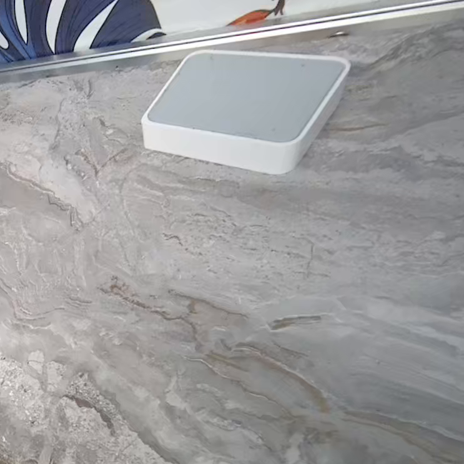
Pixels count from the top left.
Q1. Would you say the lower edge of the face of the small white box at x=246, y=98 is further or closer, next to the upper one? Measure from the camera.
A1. closer

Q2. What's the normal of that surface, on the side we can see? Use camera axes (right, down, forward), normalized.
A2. [0.03, -0.62, -0.78]

